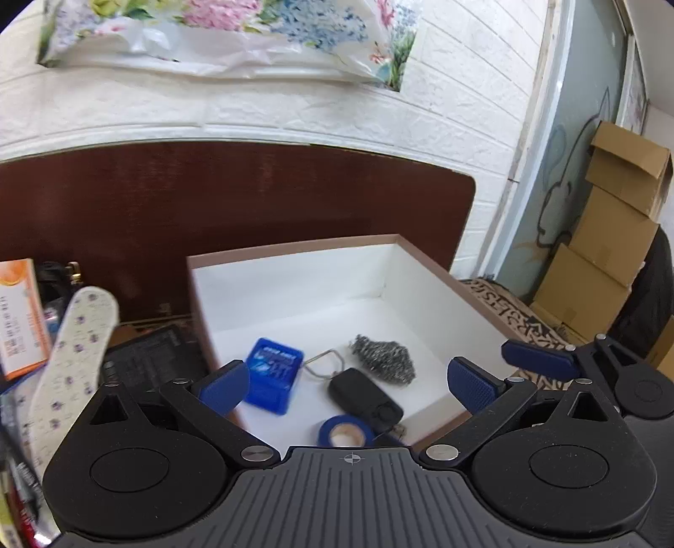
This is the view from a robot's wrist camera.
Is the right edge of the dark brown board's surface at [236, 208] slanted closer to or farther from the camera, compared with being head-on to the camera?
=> farther from the camera
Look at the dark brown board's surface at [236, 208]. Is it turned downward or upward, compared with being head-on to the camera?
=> downward
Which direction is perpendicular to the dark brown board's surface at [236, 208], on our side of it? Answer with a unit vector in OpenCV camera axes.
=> [0.49, 0.49, -0.72]
